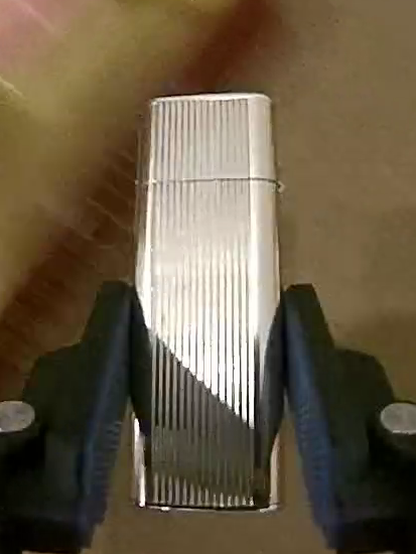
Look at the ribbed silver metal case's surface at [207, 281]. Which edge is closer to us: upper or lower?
Lower
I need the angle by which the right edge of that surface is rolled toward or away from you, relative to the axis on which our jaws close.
7° toward
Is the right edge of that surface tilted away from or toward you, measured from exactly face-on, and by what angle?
7° toward
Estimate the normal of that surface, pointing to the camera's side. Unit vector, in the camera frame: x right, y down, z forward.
(-0.12, -0.26, -0.96)
